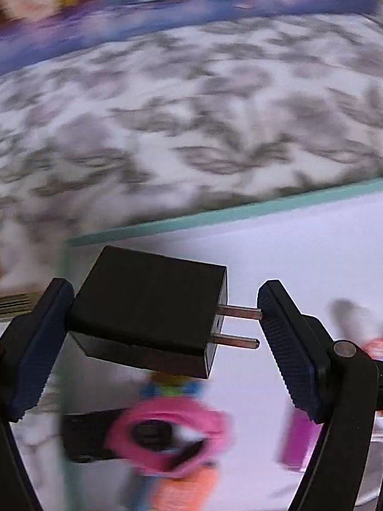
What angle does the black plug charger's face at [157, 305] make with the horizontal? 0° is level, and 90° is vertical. 20°
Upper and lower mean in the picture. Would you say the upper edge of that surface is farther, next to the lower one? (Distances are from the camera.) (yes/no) Yes
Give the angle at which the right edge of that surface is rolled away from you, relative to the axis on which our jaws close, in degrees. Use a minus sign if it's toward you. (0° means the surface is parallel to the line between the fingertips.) -3
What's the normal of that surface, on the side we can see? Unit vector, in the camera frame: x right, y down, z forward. [0.02, -0.57, -0.82]
